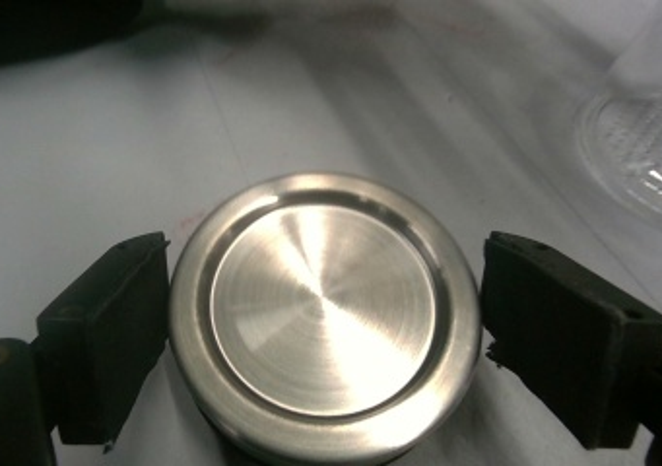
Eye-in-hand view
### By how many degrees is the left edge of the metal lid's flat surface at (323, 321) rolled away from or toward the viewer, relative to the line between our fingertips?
0°.

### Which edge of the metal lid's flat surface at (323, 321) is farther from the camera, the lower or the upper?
Upper.

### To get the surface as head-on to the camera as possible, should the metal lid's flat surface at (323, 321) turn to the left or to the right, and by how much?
Turn it left by 5°.

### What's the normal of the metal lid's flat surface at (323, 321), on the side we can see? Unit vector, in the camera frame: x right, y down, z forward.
[0.09, -0.56, -0.82]

